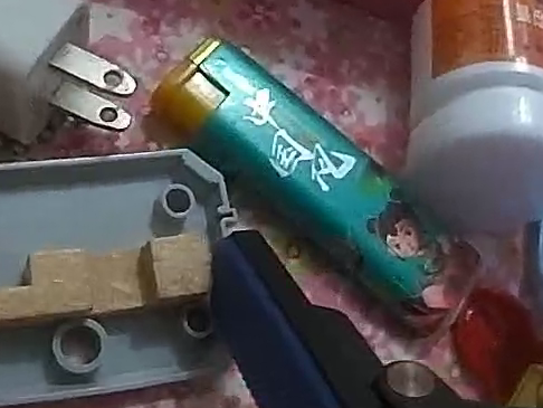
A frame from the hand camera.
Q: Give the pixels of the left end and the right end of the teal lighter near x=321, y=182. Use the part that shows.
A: x=176, y=62 and x=460, y=306
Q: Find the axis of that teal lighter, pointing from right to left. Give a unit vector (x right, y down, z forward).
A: [-0.76, -0.64, -0.02]
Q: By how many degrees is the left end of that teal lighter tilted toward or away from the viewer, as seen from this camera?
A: Toward the viewer by 4 deg.
